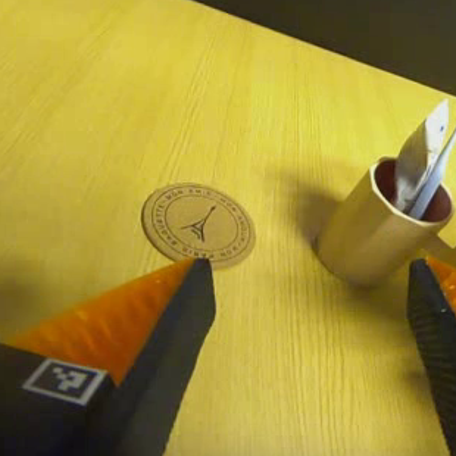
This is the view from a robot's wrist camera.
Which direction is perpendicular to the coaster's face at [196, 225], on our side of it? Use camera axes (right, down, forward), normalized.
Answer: [0.31, -0.52, -0.80]
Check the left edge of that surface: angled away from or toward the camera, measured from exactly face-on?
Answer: Toward the camera
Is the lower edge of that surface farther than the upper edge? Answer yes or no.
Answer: No
